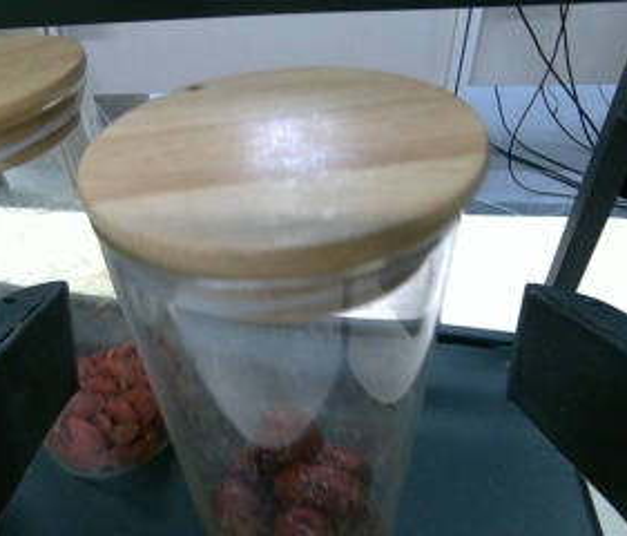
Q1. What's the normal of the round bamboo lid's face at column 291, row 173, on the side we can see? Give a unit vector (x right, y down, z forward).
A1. (-0.02, -0.76, -0.65)

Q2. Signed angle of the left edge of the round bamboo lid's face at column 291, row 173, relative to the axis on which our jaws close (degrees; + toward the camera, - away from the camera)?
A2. -6

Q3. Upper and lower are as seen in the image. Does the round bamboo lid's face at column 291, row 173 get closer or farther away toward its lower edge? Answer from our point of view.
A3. Closer.

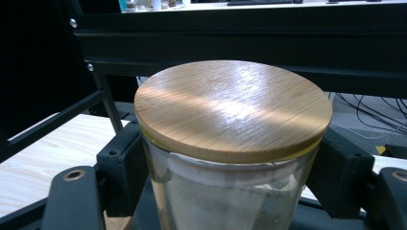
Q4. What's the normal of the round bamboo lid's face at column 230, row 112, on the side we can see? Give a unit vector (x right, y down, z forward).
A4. (0.01, -0.81, -0.58)

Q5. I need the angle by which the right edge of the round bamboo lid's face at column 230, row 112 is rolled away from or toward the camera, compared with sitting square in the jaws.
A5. 0 degrees.

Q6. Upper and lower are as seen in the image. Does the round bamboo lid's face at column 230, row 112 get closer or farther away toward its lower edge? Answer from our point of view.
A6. Closer.

